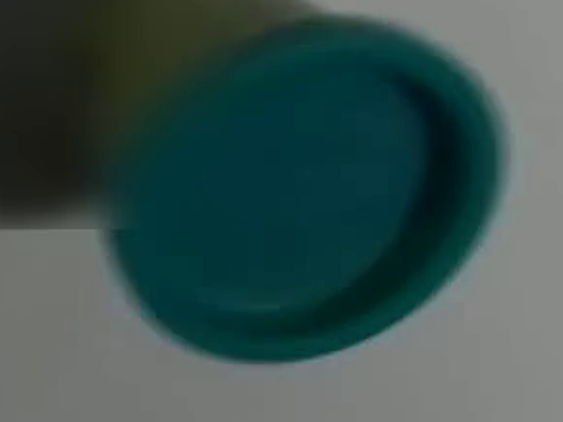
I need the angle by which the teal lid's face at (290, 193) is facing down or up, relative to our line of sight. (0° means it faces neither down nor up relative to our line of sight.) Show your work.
Normal (right, down, forward): x=0.35, y=0.46, z=-0.82
Result: 29 degrees down
